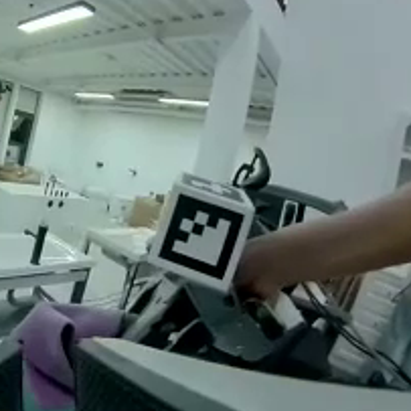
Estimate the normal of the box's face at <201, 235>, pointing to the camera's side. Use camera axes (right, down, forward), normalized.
x=0.11, y=-0.08, z=-0.99
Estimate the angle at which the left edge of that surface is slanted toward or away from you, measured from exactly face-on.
Toward by 6 degrees
